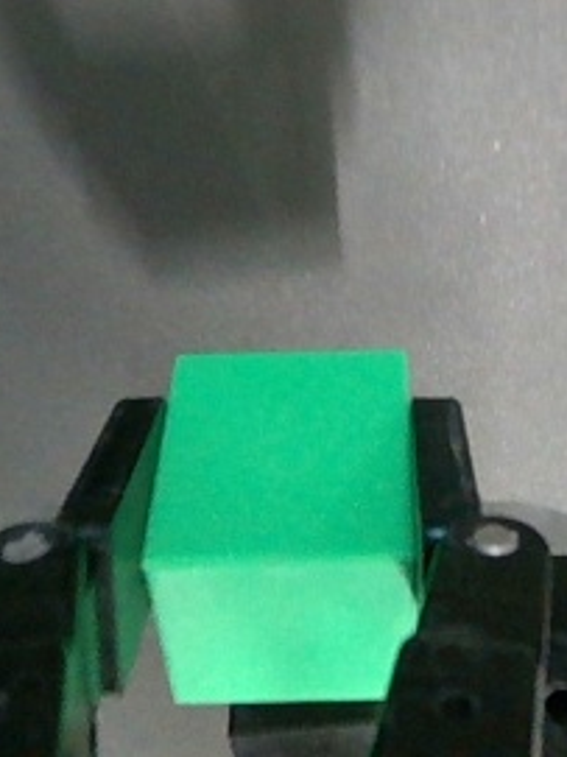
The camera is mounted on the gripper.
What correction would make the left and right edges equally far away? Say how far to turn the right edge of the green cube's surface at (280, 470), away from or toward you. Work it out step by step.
Normal (right, down, forward): [-0.04, -0.66, -0.75]
Result: turn it away from me by 3°
